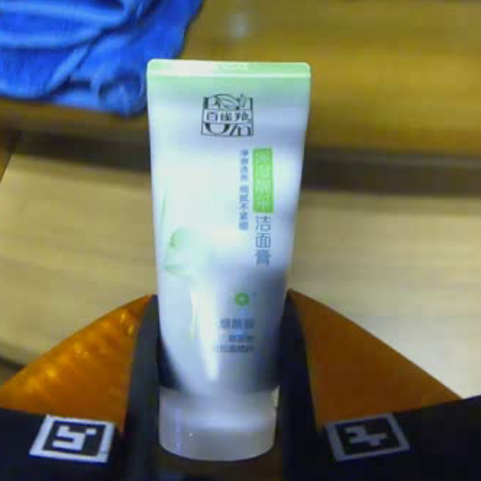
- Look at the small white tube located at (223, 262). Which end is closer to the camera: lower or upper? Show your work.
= Ends: upper (237, 60); lower (207, 459)
Axis, lower to upper (right, down, forward): [0.07, -0.97, -0.23]
Result: Upper.
